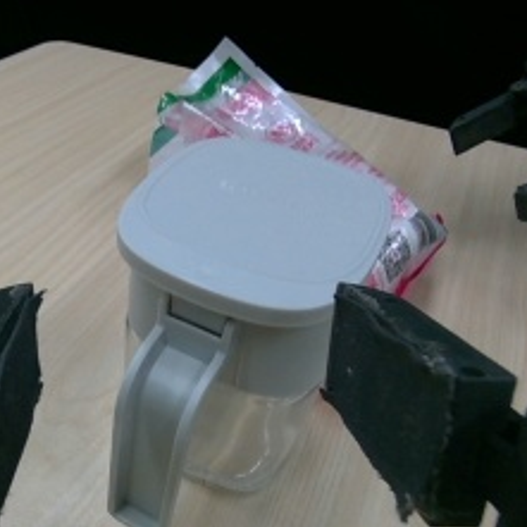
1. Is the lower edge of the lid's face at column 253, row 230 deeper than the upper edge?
No.
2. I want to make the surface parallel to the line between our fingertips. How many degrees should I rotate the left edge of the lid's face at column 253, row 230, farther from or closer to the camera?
Turn it 3° farther from the camera.
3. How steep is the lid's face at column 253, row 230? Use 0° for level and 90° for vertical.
2°.
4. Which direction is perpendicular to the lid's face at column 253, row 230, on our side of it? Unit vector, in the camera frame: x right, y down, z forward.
x=0.20, y=-0.76, z=-0.62
